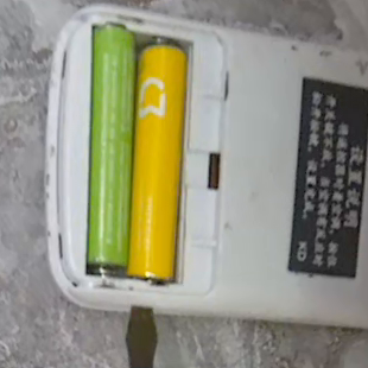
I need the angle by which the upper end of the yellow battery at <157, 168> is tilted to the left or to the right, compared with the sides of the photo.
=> right by 4 degrees
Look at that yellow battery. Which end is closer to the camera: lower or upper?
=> lower
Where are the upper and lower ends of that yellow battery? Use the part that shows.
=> <167, 42> and <149, 282>
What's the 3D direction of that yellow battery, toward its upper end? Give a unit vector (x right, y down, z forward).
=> [0.08, -0.97, 0.24]
